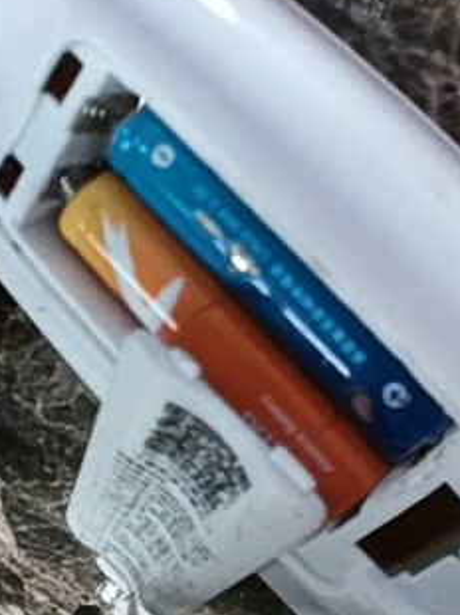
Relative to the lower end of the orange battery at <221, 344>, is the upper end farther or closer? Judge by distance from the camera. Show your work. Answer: Ends: upper <74, 194>; lower <369, 493>
Axis, lower to upper (right, down, forward): x=-0.69, y=-0.68, z=0.24
Result: farther
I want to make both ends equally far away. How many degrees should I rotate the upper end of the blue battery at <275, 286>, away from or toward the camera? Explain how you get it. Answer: Ends: upper <117, 128>; lower <430, 448>
Axis, lower to upper (right, down, forward): x=-0.68, y=-0.72, z=0.14
Result: turn it 8 deg toward the camera
